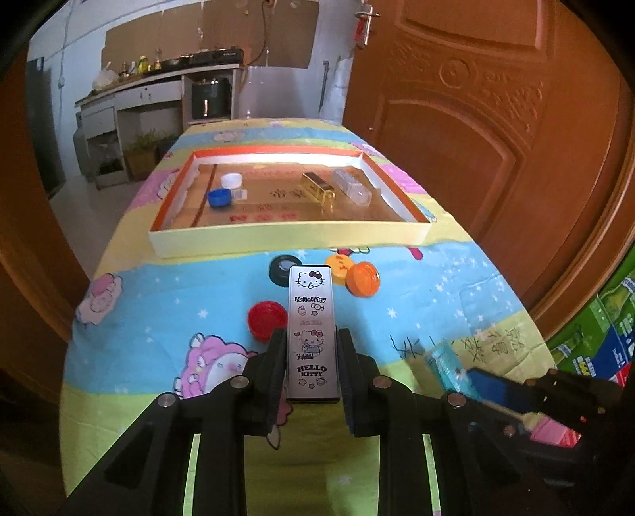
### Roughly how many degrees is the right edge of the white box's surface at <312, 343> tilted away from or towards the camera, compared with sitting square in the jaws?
away by 3 degrees

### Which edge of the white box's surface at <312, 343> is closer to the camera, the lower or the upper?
lower

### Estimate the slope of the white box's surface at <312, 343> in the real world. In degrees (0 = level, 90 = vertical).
8 degrees

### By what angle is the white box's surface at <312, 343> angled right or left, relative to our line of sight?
right by 4 degrees

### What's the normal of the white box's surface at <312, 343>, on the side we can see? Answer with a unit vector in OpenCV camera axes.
[0.08, -0.62, -0.78]

